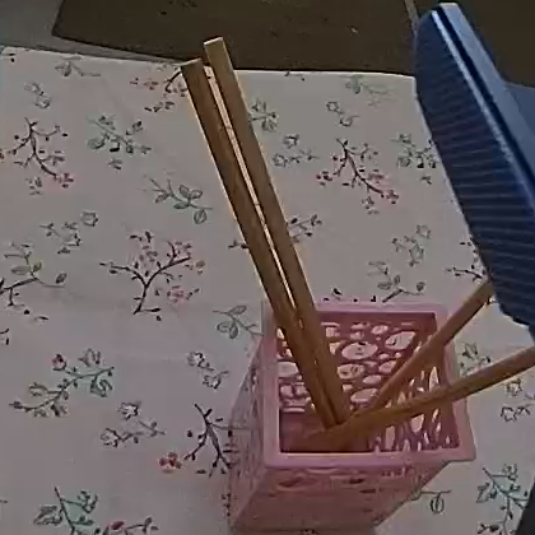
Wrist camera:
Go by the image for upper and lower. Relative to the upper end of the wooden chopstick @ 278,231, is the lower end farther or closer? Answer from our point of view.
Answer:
farther
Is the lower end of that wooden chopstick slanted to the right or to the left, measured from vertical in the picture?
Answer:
to the right
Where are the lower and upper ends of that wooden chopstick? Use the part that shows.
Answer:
347,419 and 211,38
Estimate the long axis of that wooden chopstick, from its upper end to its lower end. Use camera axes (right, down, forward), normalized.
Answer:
x=0.30, y=0.87, z=0.38
